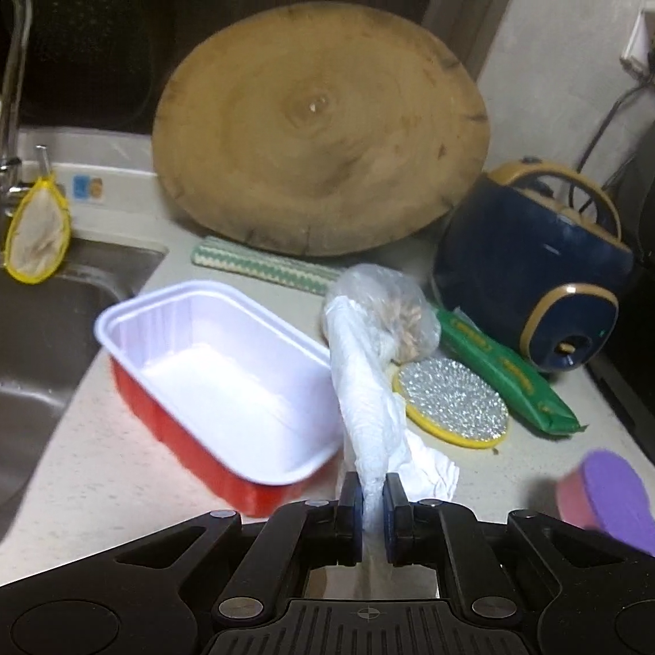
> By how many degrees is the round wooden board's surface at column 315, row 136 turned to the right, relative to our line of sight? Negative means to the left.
-3
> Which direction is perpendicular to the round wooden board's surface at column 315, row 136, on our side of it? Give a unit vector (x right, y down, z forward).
(-0.03, 0.25, -0.97)
